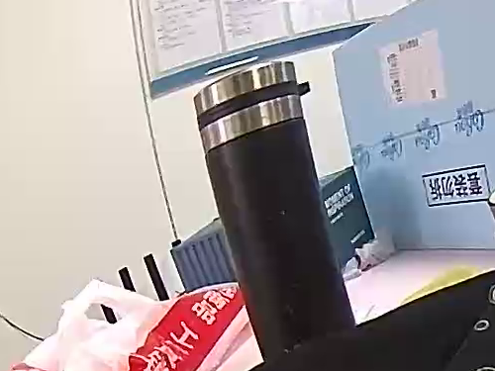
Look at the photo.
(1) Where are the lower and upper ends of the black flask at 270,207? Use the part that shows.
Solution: 310,344 and 241,68
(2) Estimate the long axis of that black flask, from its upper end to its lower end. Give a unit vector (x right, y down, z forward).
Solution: x=0.30, y=0.95, z=-0.08
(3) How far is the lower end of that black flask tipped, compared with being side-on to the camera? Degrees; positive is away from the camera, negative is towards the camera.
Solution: -2
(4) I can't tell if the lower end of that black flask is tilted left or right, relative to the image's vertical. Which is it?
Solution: right
